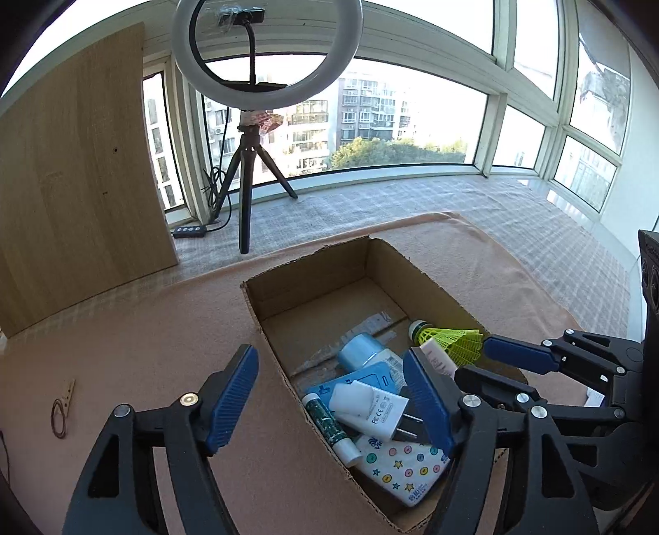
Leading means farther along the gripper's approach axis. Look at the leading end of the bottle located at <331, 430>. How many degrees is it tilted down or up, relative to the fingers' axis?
Up by 13°
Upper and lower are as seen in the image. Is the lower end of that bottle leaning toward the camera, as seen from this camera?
Yes
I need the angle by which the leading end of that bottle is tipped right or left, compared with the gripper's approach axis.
Left by 30°
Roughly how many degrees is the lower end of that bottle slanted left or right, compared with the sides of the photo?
Right by 35°
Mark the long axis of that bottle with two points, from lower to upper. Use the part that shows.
<355, 464> and <307, 394>
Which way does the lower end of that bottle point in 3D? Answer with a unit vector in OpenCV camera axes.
(0.49, 0.38, -0.79)
